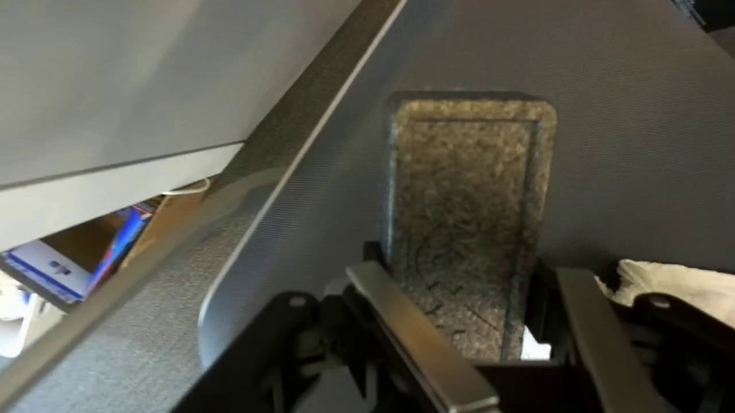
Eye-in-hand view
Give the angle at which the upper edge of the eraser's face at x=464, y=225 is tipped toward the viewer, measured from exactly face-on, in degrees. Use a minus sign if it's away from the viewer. 19
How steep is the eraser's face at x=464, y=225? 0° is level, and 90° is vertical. 6°
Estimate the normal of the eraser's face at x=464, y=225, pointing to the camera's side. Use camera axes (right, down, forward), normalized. [0.03, 0.27, -0.96]
